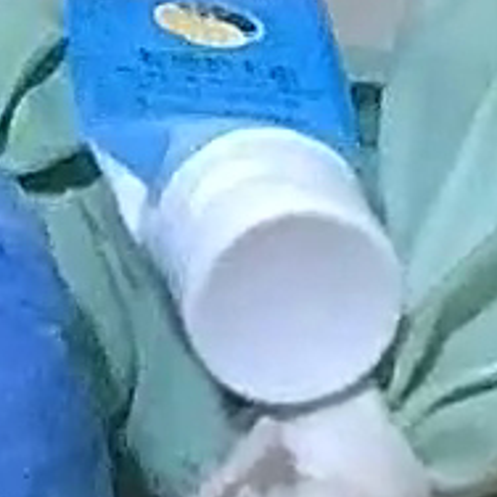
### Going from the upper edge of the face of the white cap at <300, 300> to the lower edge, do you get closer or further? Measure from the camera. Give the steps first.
Normal (right, down, forward): [0.15, 0.42, -0.90]
Result: Further.

